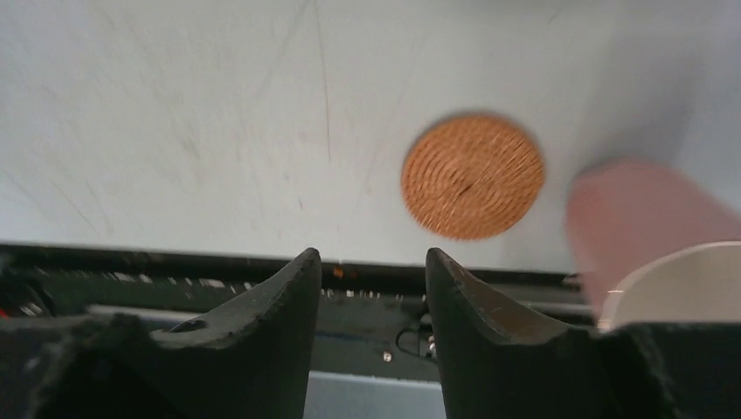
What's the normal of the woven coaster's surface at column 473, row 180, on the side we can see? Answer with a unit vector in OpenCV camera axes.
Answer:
x=-0.14, y=0.50, z=-0.85
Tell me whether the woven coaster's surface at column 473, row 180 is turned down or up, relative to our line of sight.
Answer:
Down
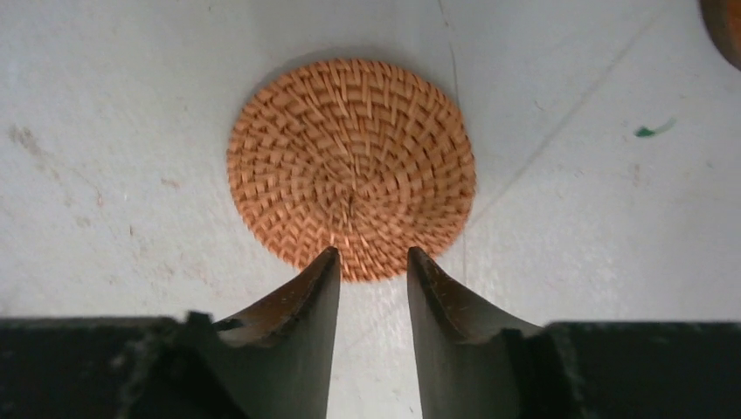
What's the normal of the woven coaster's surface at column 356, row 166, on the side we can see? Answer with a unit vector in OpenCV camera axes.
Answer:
x=-0.04, y=0.57, z=-0.82
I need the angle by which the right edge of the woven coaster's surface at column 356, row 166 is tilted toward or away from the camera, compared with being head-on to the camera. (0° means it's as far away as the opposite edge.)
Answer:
5 degrees toward
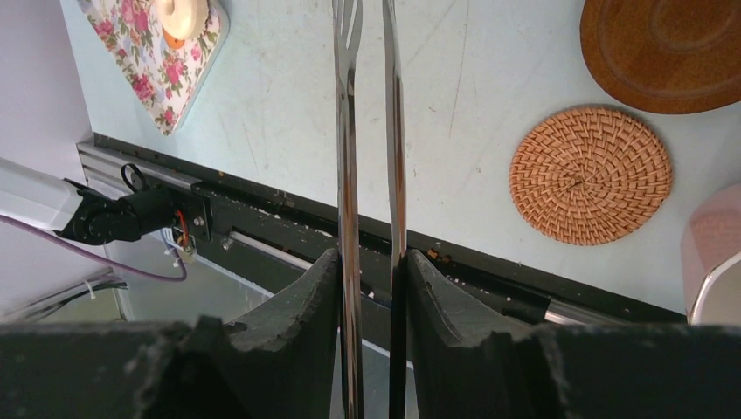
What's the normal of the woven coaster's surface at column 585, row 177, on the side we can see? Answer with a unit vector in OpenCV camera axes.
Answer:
x=-0.55, y=0.31, z=-0.78
